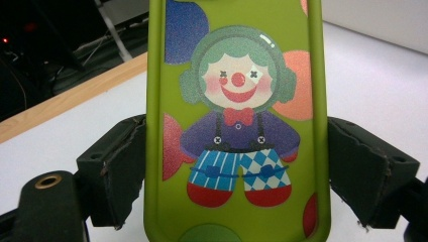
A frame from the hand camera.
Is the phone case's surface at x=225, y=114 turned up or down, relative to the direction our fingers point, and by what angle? 20 degrees up.
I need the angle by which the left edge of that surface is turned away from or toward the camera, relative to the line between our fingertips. 1 degree away.
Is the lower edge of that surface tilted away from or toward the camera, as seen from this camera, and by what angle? 5 degrees toward.
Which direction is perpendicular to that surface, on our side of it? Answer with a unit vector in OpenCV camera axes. x=-0.02, y=-0.05, z=-1.00
